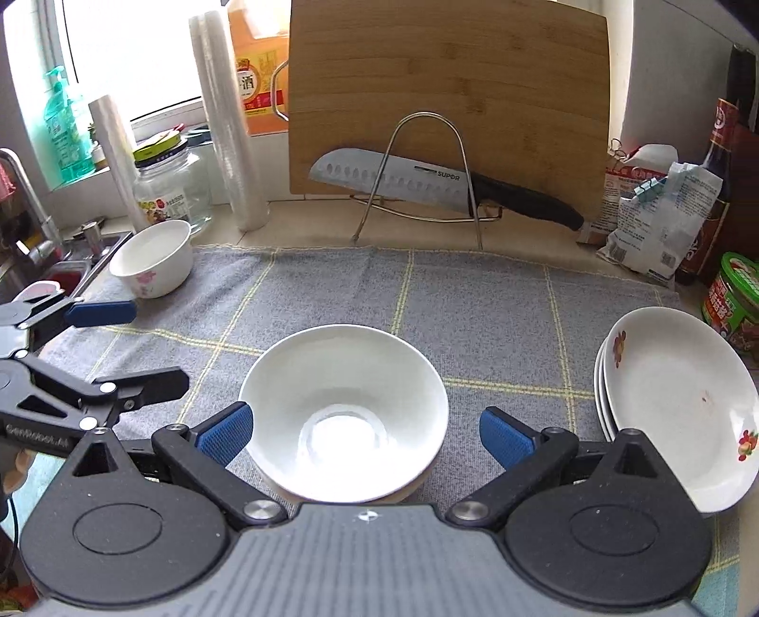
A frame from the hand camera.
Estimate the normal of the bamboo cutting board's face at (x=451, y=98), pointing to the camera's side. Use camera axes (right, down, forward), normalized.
[-0.18, 0.42, -0.89]

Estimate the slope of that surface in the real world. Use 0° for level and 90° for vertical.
71°

